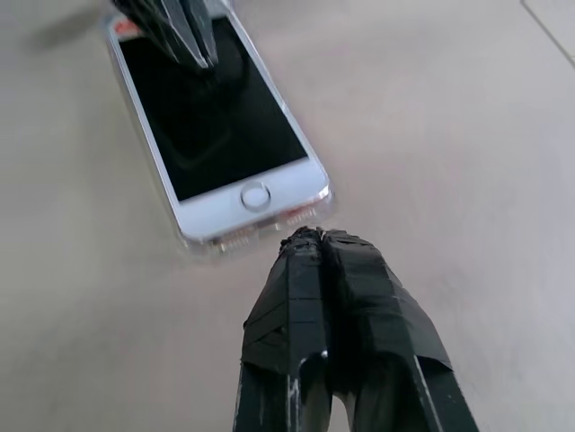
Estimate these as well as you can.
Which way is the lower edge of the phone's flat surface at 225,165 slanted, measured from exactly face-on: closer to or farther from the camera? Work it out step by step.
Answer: Normal (right, down, forward): x=0.13, y=-0.42, z=-0.90
Result: Closer.
